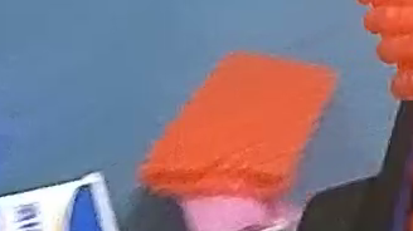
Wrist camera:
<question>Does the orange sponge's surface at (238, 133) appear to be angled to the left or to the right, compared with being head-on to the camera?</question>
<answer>right</answer>
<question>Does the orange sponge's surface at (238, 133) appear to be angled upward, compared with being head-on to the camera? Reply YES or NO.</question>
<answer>YES</answer>
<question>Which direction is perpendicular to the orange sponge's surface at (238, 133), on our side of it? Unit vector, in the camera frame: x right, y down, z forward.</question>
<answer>[0.12, -0.85, -0.51]</answer>
